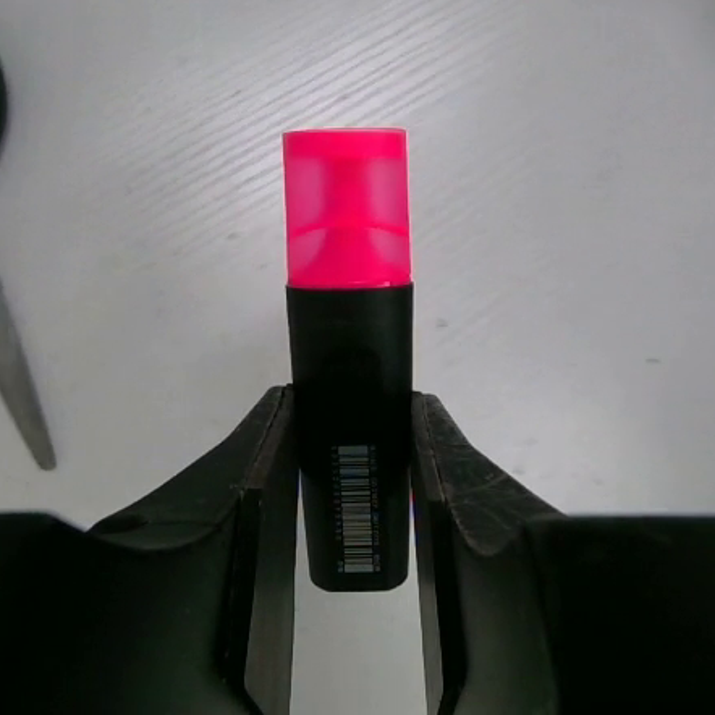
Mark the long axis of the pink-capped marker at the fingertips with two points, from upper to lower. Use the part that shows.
(349, 129) and (358, 590)
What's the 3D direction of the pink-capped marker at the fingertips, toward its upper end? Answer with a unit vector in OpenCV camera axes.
[-0.02, -0.98, -0.19]
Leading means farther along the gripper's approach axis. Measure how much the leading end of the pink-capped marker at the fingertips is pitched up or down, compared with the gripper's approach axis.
48° up
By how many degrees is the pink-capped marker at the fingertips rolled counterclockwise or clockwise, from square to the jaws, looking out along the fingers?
0°
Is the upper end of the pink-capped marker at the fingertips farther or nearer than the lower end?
nearer
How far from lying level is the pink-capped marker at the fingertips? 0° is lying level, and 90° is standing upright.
9°
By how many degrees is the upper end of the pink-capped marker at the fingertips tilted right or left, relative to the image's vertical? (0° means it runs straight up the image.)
1° left
